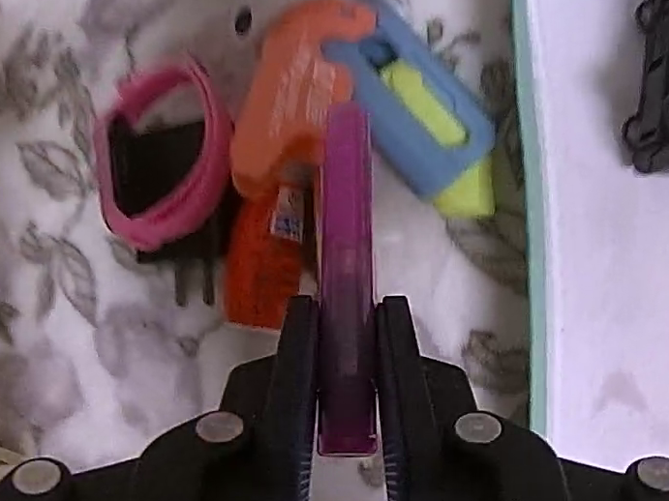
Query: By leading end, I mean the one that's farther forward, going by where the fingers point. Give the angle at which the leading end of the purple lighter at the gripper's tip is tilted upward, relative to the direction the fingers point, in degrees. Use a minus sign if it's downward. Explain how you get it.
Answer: Ends: upper (347, 102); lower (347, 456)
Axis, lower to upper (right, down, forward): (0.01, -0.91, 0.41)
Fingers: (0.00, -0.40, 0.91)
Result: 42
